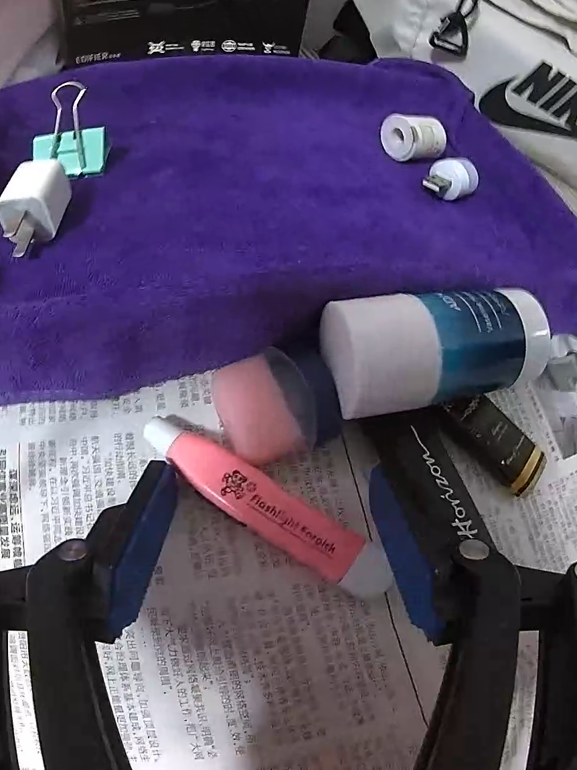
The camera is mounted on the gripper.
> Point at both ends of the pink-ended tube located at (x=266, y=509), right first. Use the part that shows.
(x=389, y=586) and (x=148, y=423)
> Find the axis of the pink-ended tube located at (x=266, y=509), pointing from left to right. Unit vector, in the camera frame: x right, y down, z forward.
[0.83, 0.54, -0.14]
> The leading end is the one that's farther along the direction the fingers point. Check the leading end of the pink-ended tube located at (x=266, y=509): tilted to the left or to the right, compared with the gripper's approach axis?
to the left
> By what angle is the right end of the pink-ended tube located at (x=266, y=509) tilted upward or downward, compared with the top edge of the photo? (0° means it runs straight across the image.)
34 deg downward
